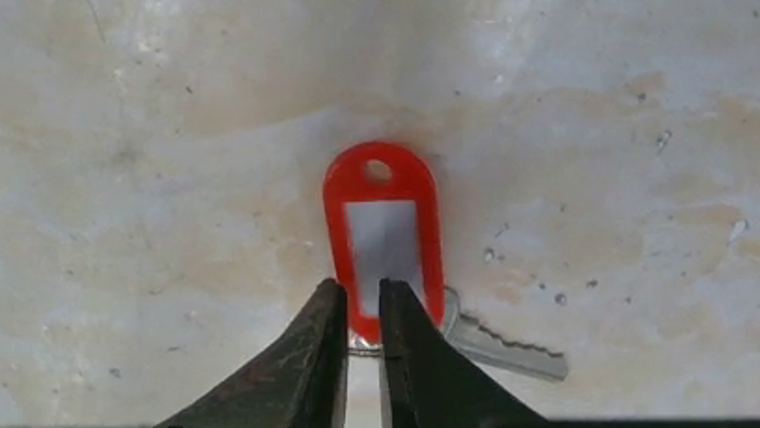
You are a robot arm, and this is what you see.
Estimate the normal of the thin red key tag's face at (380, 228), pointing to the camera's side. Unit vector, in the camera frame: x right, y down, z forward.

x=0.00, y=0.55, z=-0.83

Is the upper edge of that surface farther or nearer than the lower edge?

nearer

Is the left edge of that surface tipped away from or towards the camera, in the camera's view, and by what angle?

0 deg

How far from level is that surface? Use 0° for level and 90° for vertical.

2 deg

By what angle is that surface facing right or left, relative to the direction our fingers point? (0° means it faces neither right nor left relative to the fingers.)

0 deg

